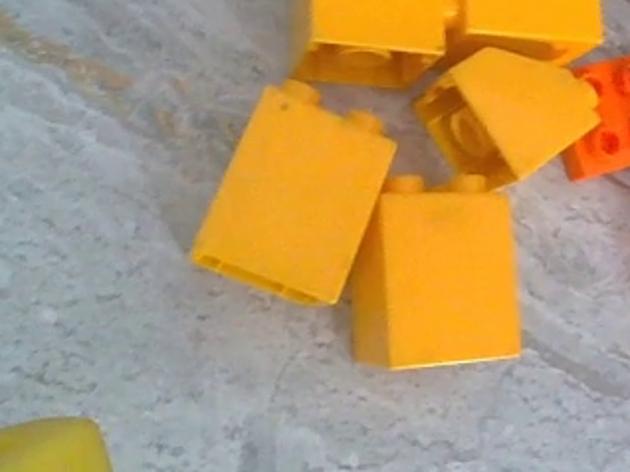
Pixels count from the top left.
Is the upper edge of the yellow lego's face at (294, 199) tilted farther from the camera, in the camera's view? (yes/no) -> Yes
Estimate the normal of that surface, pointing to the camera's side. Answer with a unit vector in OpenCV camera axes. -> [0.16, -0.10, -0.98]
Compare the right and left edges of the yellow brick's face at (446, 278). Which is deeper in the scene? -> Right
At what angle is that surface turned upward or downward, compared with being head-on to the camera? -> Up by 3°
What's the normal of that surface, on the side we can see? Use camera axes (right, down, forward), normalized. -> [0.18, -0.09, -0.98]
